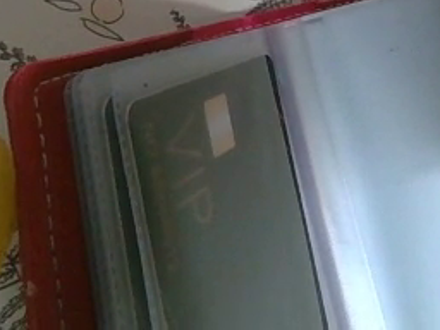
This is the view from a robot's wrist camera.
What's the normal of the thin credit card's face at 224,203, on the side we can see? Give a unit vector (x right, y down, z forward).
(0.57, 0.02, -0.82)
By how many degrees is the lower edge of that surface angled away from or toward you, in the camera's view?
Away by 4°.
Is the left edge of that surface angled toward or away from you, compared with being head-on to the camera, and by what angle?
Toward by 36°.
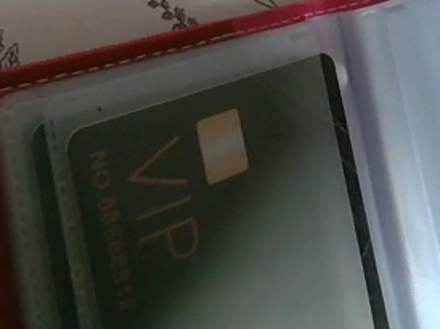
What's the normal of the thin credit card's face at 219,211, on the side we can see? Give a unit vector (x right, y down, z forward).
(0.45, 0.13, -0.88)
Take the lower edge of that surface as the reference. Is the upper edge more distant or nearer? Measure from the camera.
Nearer.
